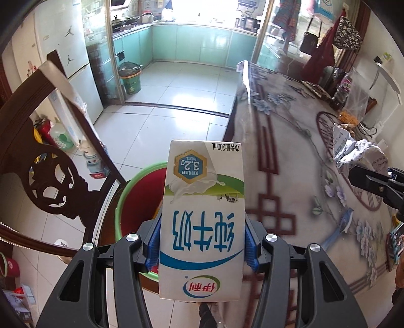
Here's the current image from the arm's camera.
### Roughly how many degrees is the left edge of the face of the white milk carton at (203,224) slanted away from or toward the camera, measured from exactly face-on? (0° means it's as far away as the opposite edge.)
3° toward.

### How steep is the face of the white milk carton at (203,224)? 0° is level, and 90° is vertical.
11°.

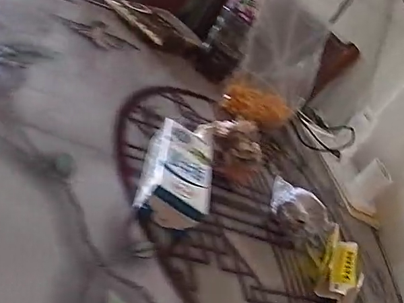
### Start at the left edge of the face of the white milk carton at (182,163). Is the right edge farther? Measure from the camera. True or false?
True.

